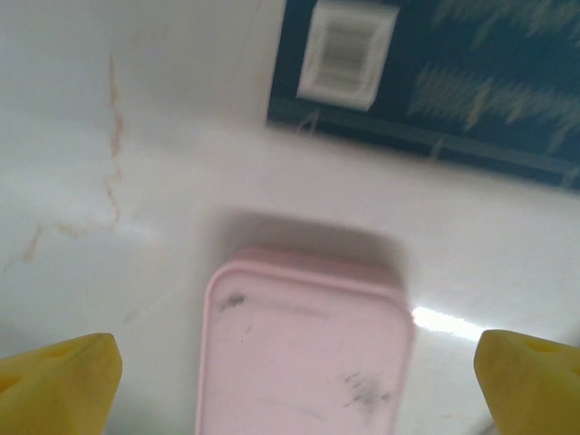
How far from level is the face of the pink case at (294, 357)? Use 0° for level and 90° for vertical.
6 deg.
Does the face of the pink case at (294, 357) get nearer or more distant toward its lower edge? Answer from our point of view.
More distant.
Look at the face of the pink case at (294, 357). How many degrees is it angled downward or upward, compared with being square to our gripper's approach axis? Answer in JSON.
{"direction": "up", "degrees": 4}
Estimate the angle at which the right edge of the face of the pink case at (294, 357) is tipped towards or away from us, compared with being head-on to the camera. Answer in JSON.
{"direction": "towards", "degrees": 10}
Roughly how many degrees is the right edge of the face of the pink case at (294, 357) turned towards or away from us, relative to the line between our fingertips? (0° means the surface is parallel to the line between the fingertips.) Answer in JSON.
{"direction": "towards", "degrees": 8}
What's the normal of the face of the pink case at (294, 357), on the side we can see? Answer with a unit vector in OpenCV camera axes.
[-0.15, 0.36, -0.92]
